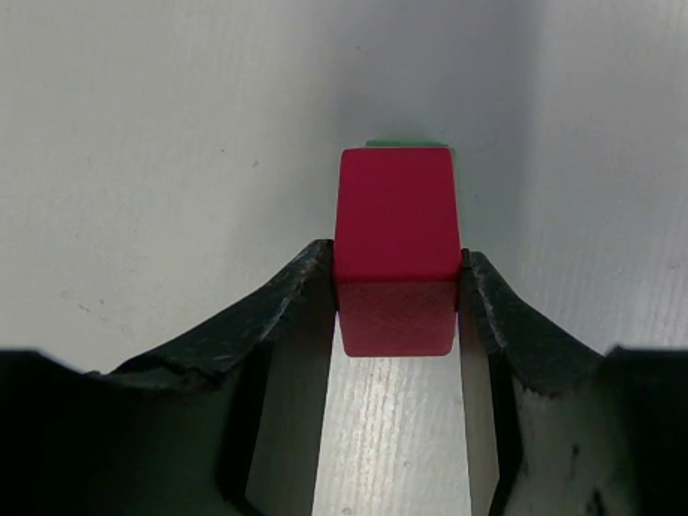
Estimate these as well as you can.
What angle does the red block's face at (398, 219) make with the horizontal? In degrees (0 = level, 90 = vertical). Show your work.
Normal (right, down, forward): [-0.08, -0.56, -0.82]
Up: [-0.12, 0.16, -0.98]
Result: 44 deg
